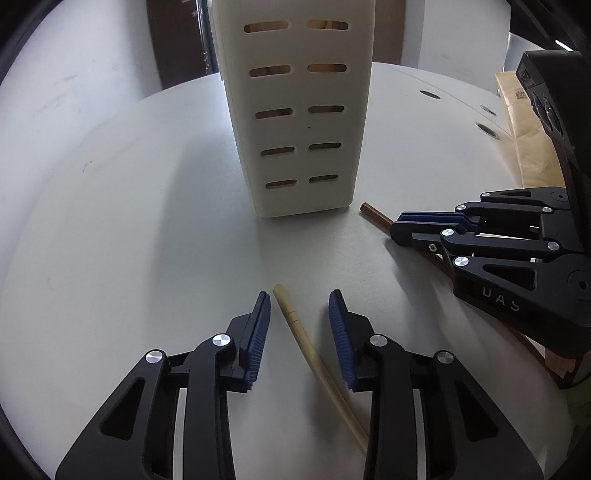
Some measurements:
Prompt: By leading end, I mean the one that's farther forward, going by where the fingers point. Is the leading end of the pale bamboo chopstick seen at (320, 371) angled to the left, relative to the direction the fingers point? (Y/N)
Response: Y

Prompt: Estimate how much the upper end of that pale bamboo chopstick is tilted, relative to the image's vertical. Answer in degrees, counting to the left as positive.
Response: 30

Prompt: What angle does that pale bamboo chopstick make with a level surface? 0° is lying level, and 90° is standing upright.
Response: 1°

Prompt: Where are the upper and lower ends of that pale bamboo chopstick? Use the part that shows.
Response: (274, 285) and (371, 451)

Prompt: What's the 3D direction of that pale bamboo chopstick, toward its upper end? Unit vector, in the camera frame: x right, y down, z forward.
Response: (-0.45, -0.73, 0.52)

